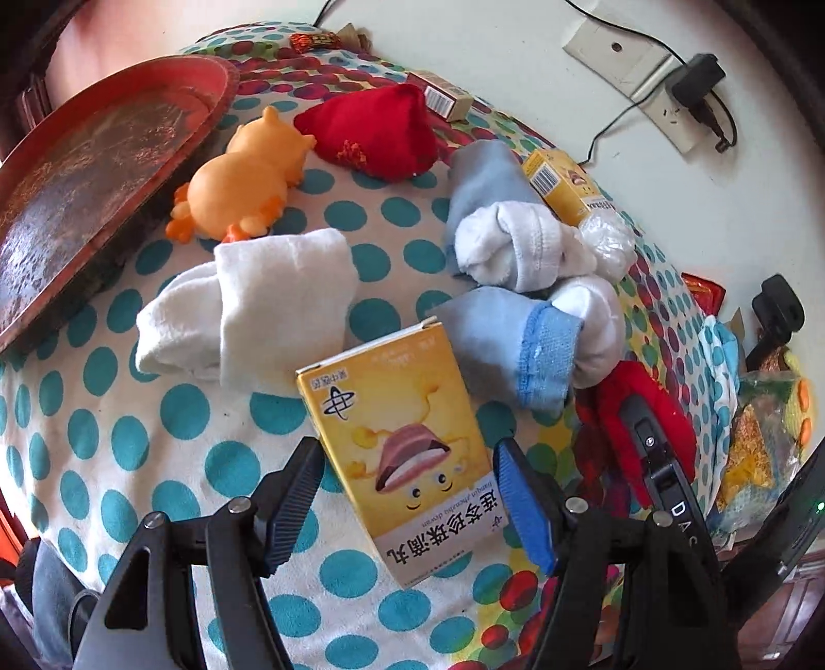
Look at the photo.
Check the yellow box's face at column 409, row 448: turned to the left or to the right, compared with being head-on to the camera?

to the right

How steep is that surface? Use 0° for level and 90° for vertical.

12 degrees

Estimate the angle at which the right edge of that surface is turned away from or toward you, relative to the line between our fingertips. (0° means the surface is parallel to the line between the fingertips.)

19 degrees away from me

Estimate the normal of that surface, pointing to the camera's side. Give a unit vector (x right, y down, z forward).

(0.35, -0.16, -0.92)

